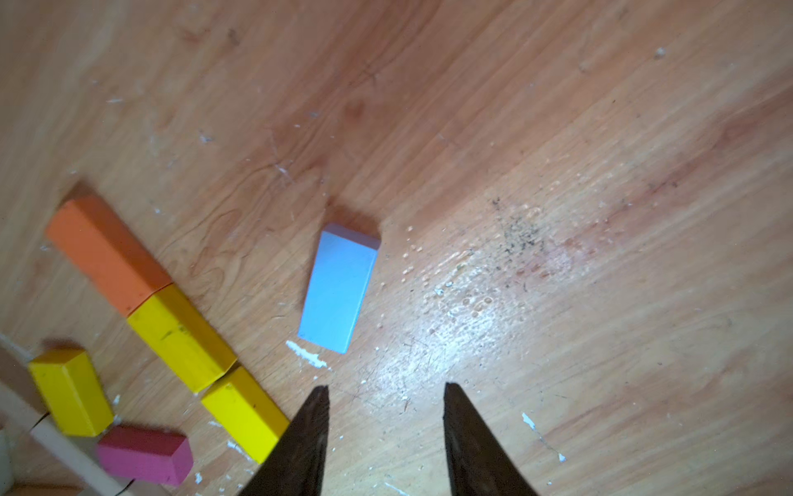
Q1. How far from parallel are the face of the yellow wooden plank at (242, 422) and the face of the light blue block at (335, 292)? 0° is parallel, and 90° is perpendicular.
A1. 2°

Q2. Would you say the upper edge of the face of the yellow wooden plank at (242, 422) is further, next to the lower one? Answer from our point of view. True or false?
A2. false

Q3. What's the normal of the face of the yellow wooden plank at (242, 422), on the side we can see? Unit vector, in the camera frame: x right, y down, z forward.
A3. x=-0.06, y=0.29, z=-0.96

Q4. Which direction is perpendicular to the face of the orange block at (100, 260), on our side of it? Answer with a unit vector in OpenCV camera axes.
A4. x=-0.05, y=0.26, z=-0.96

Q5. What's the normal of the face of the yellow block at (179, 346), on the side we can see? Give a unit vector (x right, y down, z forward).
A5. x=-0.06, y=0.30, z=-0.95

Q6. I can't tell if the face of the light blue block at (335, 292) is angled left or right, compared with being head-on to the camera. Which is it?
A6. left

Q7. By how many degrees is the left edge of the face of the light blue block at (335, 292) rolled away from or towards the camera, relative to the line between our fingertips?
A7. 7° away from the camera

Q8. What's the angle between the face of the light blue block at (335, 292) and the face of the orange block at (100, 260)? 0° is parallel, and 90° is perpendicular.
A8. 4°

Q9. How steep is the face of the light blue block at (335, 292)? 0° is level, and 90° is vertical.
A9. 1°

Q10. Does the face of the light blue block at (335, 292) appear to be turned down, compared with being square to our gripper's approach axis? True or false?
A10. false

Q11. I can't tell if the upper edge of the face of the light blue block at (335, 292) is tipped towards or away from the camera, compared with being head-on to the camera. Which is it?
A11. towards the camera

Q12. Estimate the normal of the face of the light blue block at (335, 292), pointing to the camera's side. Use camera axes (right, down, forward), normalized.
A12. x=-0.10, y=0.30, z=-0.95

